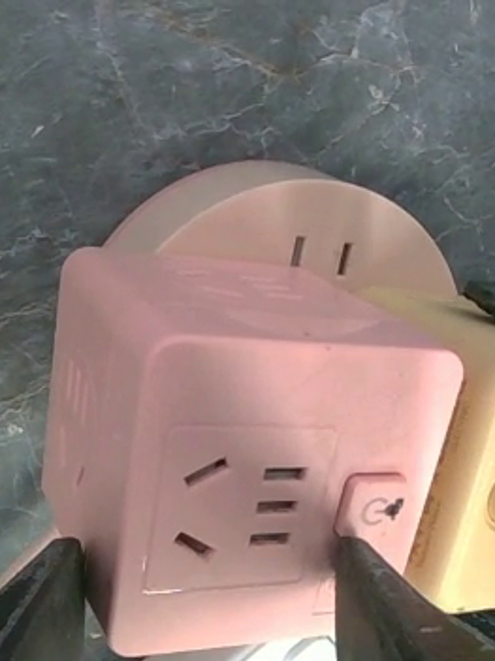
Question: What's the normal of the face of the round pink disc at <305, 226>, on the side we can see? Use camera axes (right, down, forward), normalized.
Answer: [0.32, 0.27, -0.91]

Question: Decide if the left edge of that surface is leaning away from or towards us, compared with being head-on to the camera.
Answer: towards

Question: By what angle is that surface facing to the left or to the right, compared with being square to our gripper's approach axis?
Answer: right by 18 degrees

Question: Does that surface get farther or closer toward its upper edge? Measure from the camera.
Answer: closer

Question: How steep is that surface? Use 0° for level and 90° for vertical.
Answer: 5 degrees

